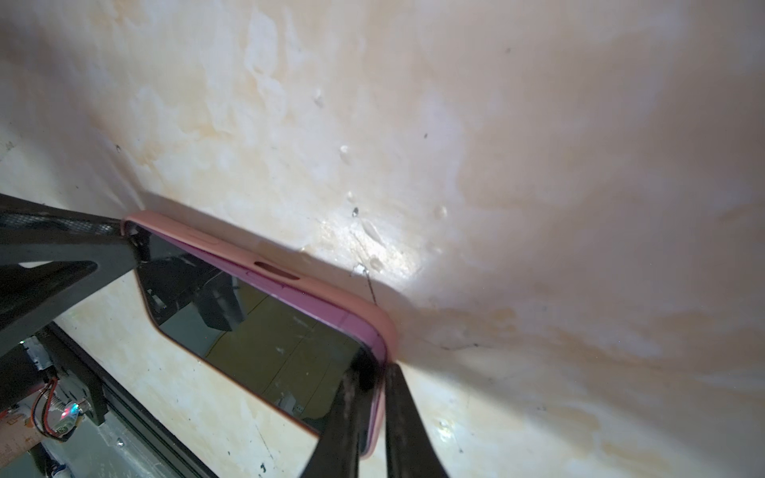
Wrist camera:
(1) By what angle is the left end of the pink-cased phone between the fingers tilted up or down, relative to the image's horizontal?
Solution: Up by 26°.
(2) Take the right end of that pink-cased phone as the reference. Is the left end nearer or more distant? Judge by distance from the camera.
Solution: More distant.
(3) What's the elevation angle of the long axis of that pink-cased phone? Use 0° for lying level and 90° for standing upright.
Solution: 0°.
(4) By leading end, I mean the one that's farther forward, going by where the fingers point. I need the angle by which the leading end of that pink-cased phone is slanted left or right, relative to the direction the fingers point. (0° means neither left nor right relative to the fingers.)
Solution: Left by 65°.
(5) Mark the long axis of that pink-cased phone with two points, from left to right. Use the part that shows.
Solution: 130,210 and 400,339
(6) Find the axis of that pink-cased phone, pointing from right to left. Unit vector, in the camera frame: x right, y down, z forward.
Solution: [-0.92, -0.31, 0.25]
